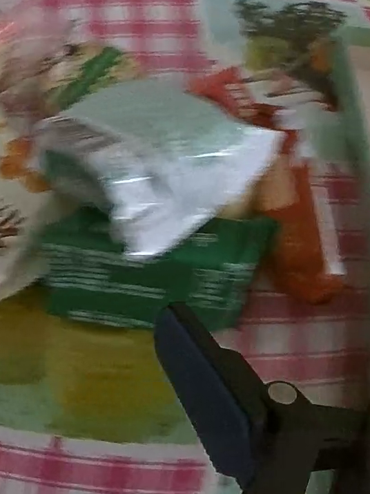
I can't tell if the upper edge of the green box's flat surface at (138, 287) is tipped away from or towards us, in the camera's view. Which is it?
Towards
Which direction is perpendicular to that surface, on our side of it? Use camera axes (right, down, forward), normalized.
[-0.02, 0.68, -0.74]
